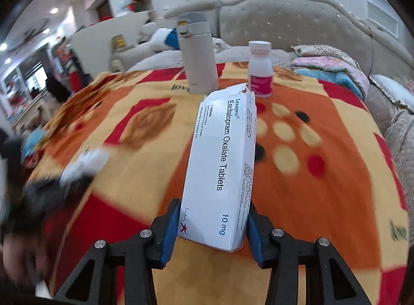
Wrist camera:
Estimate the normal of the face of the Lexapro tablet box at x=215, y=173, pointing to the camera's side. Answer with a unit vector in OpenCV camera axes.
(-0.53, -0.34, -0.78)
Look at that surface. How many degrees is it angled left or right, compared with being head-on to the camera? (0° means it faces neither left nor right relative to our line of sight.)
30 degrees left
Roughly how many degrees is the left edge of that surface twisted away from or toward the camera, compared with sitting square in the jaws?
32 degrees away
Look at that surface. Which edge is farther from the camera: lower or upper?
upper
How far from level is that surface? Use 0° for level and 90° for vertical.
30 degrees
